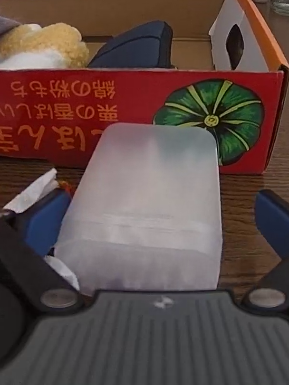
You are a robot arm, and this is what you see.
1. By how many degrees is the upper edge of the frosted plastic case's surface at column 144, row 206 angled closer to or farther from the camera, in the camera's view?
48 degrees farther from the camera
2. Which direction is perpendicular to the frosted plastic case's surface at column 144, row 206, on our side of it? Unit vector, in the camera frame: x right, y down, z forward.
(0.03, -0.77, -0.64)
